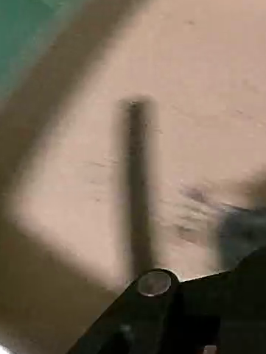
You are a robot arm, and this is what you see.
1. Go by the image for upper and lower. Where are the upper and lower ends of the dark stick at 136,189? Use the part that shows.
137,99 and 142,278
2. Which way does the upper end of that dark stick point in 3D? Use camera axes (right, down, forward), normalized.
(0.02, -0.93, 0.36)
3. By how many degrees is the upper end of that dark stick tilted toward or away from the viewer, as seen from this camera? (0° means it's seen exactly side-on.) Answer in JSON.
{"direction": "away", "degrees": 20}
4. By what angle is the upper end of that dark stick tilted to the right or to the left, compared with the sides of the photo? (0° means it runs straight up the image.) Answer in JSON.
{"direction": "left", "degrees": 2}
